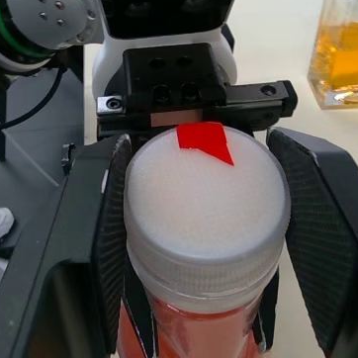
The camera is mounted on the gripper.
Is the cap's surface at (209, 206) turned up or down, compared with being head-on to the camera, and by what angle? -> Up by 30 degrees.
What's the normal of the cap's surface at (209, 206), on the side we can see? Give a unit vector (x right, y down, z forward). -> x=0.01, y=-0.56, z=-0.83
